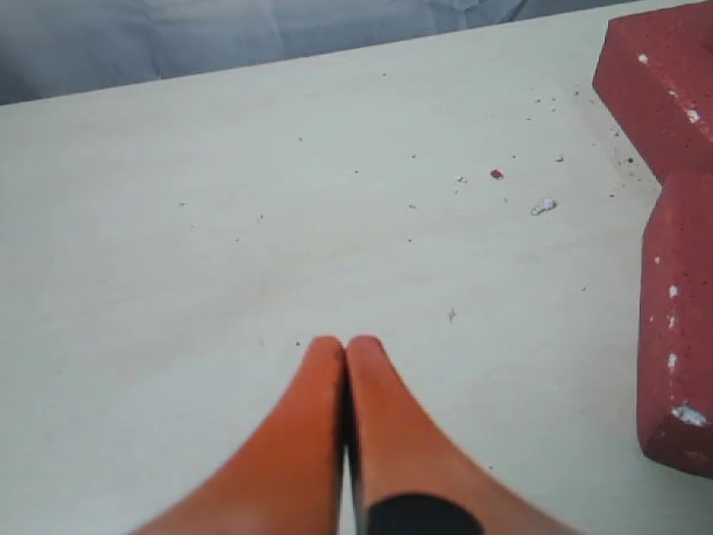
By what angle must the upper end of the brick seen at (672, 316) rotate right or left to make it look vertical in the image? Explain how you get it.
Ends: upper (673, 170); lower (671, 469)
Result: 0°
